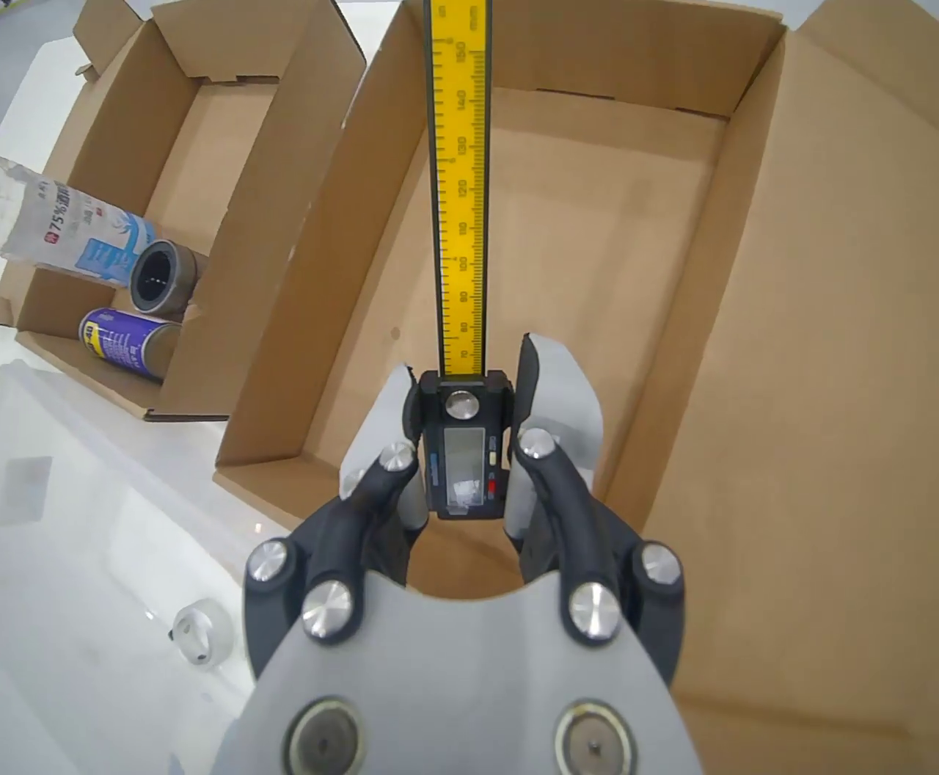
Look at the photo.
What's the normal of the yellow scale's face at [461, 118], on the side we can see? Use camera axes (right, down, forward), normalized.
(0.05, 0.51, -0.86)
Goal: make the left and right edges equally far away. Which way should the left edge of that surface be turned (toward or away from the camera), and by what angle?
turn it away from the camera by 2 degrees
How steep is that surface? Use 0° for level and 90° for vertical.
39 degrees
